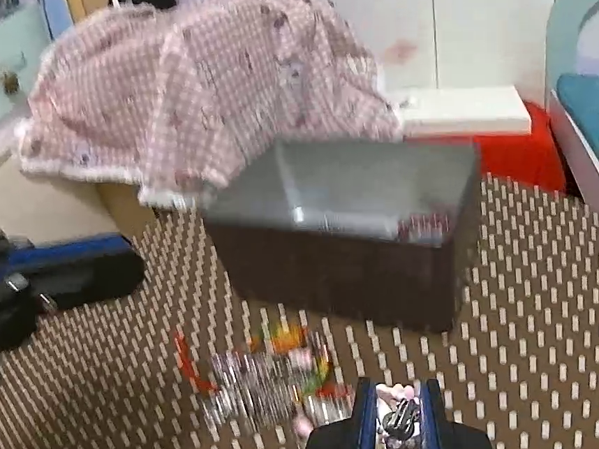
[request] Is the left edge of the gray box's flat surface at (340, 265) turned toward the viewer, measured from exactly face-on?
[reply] No
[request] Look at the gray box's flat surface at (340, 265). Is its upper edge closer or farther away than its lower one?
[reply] Closer
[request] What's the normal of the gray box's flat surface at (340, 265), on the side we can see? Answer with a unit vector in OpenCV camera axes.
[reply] (-0.45, 0.60, -0.66)
